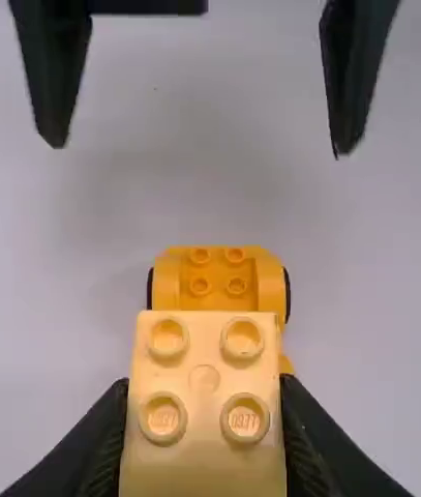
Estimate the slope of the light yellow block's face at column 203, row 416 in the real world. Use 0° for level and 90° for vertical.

7°

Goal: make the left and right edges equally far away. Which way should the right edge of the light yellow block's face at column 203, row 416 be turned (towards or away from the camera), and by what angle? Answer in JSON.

{"turn": "away", "degrees": 1}

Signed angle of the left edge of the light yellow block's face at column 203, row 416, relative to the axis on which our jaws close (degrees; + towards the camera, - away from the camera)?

-1

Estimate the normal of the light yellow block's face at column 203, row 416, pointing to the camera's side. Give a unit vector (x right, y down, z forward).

[0.00, -0.47, -0.88]

